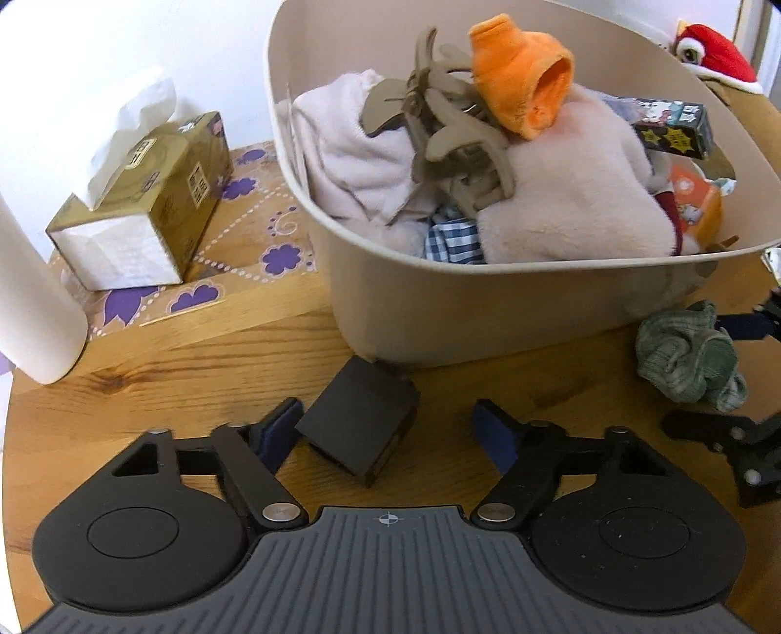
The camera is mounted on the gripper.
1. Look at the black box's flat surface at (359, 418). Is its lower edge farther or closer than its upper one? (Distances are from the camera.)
Closer.
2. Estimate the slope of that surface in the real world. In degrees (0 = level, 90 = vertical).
2 deg.
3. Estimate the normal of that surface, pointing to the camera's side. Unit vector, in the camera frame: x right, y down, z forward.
x=0.00, y=-0.54, z=-0.84
